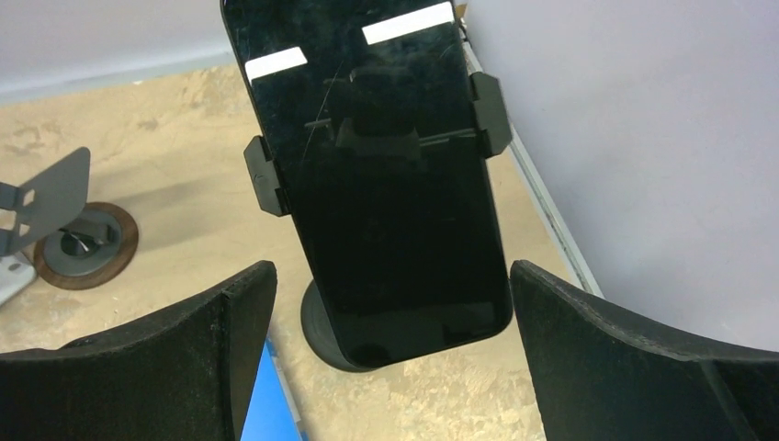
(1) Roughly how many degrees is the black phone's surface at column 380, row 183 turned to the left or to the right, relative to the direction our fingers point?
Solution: 5 degrees right.
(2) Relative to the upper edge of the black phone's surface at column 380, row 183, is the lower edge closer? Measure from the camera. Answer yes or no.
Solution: No.
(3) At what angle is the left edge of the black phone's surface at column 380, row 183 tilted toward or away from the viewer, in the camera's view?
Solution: 2 degrees toward.
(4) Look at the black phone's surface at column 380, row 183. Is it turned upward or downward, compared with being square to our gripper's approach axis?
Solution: Up.
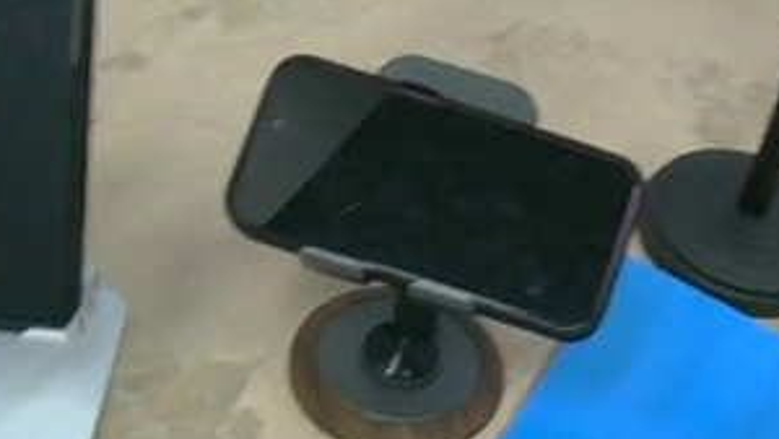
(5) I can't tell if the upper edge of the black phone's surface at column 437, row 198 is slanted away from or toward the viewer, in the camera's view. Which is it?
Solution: Away.
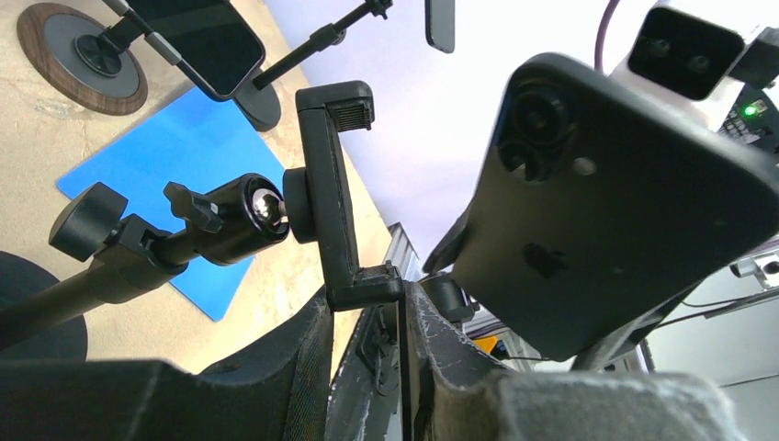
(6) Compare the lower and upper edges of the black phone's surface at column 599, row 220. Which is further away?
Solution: Lower.
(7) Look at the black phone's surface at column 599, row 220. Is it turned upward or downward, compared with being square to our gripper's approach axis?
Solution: Down.
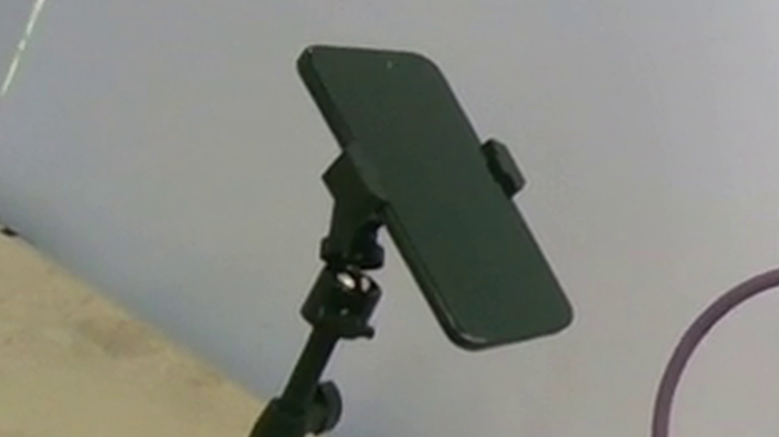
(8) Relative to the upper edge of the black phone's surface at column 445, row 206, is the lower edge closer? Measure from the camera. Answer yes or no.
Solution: Yes.
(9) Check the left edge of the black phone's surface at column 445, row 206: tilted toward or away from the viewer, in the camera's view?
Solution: Toward.
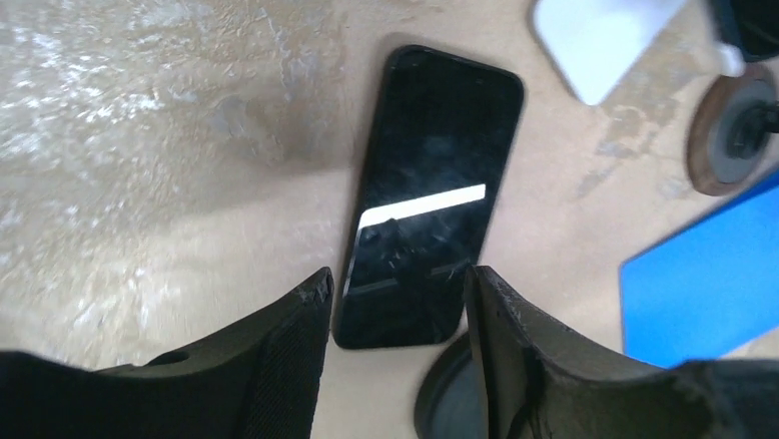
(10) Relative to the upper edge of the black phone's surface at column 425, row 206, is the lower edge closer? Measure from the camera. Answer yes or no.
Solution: No.
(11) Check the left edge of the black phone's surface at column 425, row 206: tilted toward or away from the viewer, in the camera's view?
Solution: Toward.
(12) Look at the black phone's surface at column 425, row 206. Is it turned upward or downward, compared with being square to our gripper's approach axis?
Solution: Up.
